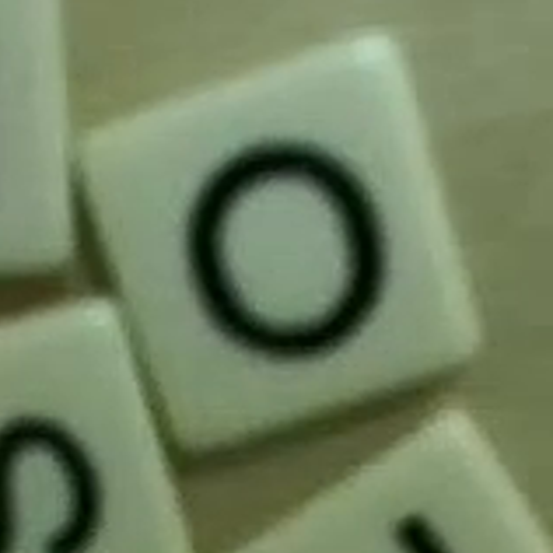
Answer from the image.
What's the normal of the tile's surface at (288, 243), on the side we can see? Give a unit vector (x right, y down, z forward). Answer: (0.01, 0.17, -0.99)
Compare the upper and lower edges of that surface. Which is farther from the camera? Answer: lower
